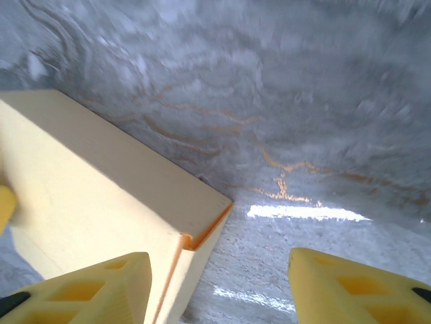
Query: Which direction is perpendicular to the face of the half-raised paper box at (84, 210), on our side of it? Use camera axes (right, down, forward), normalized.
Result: (-0.50, 0.31, -0.81)
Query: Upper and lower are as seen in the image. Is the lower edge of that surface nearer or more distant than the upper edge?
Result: more distant
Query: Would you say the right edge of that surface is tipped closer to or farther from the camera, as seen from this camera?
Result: closer to the camera
